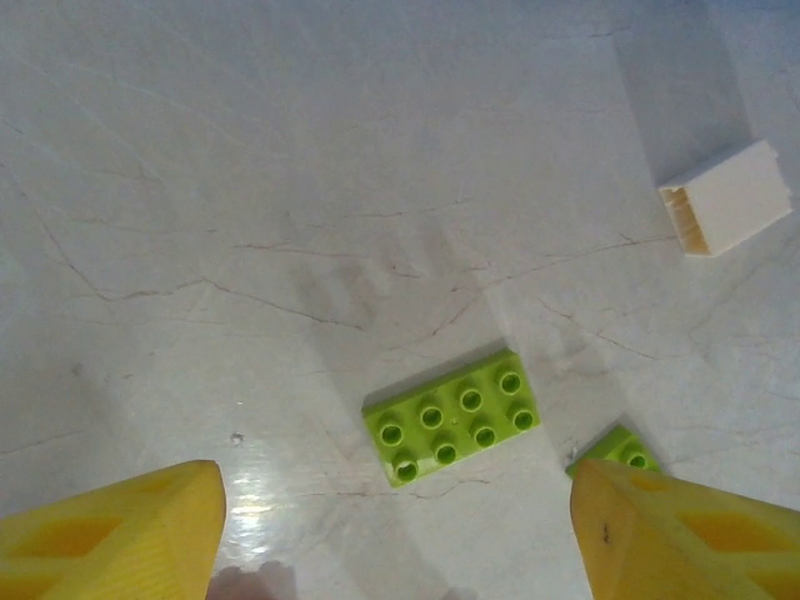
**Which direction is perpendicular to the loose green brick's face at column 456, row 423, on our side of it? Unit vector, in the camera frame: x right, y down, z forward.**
x=0.14, y=0.05, z=-0.99

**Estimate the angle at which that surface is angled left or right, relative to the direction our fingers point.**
8 degrees right

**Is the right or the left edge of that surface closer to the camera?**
the left edge

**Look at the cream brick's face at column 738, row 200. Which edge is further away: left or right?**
the right edge

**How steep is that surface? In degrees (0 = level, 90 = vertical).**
1 degree

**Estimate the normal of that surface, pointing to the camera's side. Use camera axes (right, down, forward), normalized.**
x=0.16, y=0.13, z=-0.98

